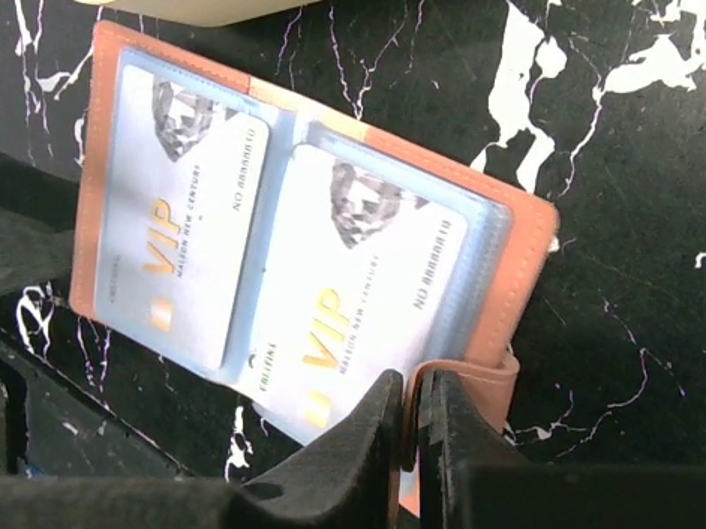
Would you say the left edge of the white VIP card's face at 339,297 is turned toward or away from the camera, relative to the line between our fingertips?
Away
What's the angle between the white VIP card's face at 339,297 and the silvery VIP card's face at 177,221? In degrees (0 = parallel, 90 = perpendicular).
5°
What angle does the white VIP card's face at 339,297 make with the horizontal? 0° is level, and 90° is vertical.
1°
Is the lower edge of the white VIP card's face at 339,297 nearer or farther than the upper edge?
Farther
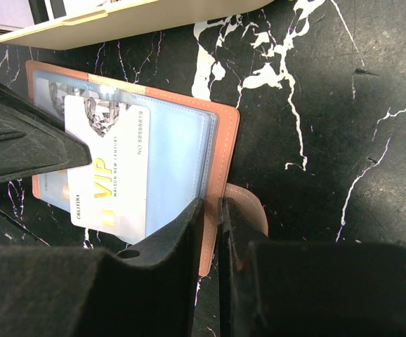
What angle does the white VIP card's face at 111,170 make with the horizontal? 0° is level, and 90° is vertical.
6°
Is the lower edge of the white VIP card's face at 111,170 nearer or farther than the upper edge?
Farther
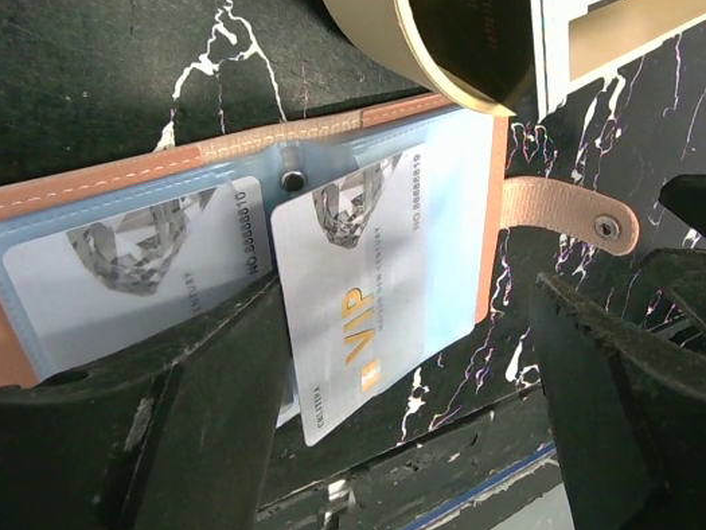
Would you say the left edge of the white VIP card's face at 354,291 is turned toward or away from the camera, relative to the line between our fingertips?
Toward
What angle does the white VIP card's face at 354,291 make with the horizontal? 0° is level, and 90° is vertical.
10°
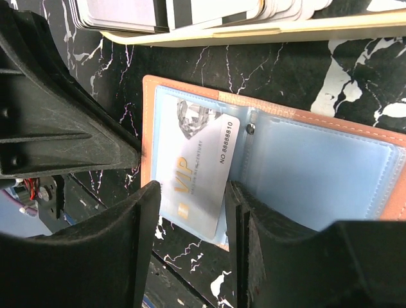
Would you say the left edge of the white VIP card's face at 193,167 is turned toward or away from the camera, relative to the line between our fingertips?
Away
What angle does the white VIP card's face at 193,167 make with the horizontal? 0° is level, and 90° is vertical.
1°
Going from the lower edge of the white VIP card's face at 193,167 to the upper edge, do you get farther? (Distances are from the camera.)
No
